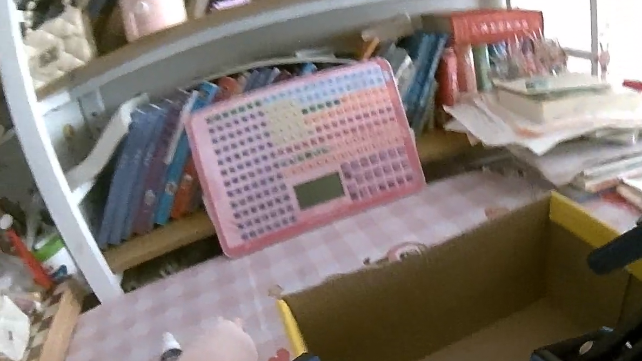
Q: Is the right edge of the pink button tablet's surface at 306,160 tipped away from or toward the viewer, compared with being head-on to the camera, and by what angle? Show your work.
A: Normal (right, down, forward): x=0.12, y=-0.07, z=-0.99
Result: 5° away from the viewer
